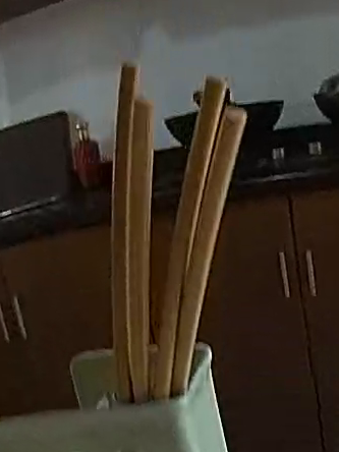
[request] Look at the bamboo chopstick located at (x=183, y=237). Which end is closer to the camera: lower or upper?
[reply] the upper end
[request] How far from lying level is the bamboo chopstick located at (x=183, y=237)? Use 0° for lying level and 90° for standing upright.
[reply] 63°
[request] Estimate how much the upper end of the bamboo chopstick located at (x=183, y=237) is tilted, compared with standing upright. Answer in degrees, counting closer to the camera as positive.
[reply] 21
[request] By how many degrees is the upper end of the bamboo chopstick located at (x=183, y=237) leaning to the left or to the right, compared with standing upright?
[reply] 19° to the right
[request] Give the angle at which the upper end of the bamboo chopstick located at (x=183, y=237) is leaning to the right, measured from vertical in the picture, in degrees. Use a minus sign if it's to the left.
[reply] 11
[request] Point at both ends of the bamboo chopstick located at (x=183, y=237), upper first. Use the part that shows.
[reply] (x=220, y=78) and (x=158, y=398)
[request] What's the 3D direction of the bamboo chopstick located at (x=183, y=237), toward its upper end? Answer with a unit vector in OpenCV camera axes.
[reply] x=0.14, y=-0.88, z=-0.45
